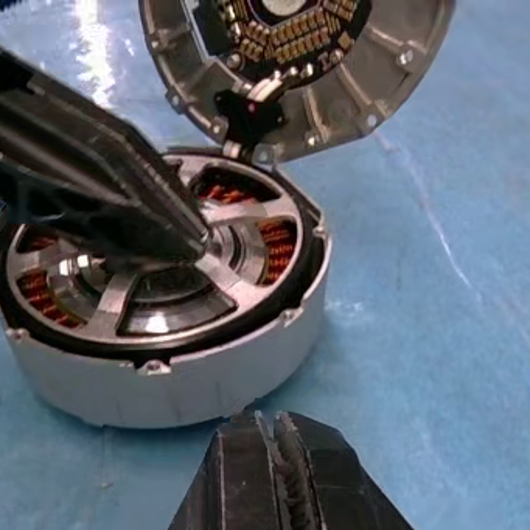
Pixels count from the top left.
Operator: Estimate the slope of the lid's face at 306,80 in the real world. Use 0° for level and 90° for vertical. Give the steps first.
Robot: Normal (right, down, forward): (-0.24, 0.40, -0.89)
Up: (0.03, -0.77, -0.64)
Result: 75 degrees
